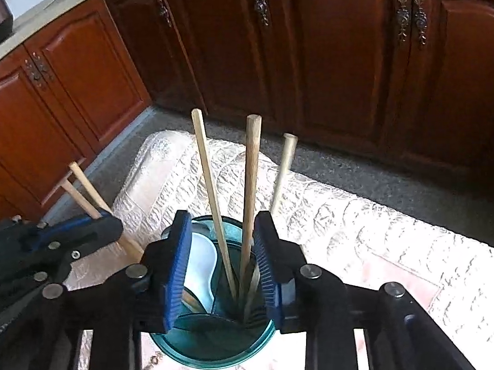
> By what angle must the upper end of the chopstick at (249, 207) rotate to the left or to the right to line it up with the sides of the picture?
turn it left by 4°
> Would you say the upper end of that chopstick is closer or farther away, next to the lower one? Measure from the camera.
closer
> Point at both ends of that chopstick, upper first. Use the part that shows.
(254, 114) and (241, 299)
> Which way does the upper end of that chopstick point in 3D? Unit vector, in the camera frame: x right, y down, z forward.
[0.04, -0.83, -0.55]
